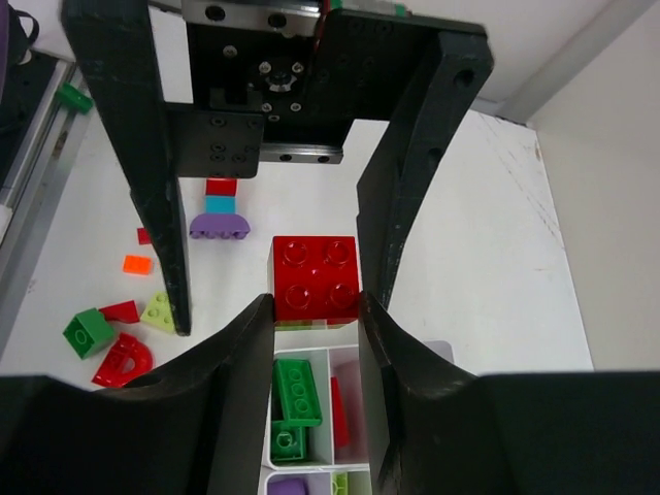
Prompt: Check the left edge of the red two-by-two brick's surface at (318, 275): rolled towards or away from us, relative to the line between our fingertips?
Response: Towards.

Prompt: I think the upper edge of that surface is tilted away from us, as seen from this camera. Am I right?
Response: Yes.

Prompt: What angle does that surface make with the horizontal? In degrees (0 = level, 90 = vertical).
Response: 11 degrees.

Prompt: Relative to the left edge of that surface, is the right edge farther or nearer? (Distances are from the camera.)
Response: Farther.

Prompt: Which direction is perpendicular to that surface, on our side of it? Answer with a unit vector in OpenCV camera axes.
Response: (0.17, -0.32, -0.93)

